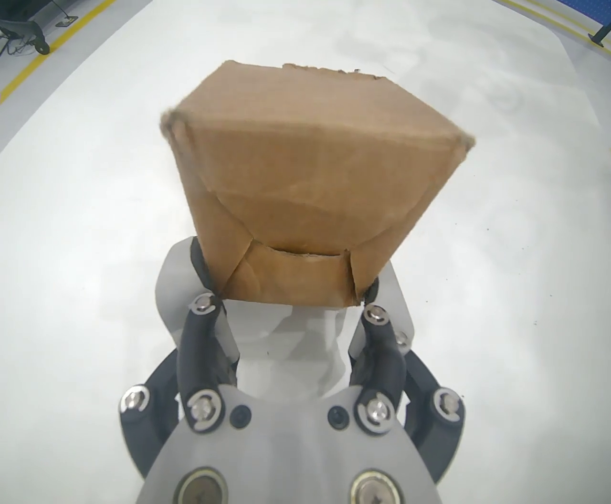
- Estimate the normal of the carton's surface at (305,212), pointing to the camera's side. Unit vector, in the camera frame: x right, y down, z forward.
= (0.00, 0.75, -0.66)
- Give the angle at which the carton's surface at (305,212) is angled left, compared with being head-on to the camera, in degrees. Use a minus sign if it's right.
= 0
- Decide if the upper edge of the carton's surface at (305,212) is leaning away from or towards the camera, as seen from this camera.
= towards
